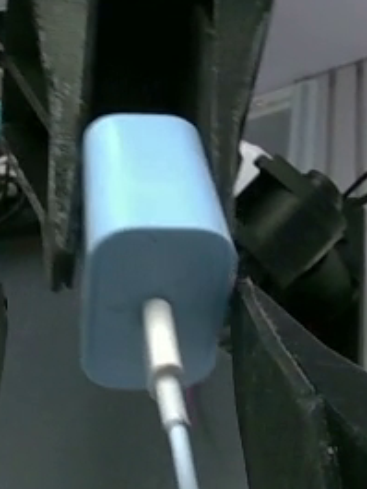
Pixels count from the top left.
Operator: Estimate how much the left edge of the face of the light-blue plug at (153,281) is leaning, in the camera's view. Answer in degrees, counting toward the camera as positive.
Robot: 5
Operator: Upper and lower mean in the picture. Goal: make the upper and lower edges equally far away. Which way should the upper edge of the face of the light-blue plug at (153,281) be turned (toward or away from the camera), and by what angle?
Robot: Turn it away from the camera by 39°.
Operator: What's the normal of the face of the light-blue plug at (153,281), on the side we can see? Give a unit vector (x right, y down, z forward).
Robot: (0.10, 0.59, -0.80)
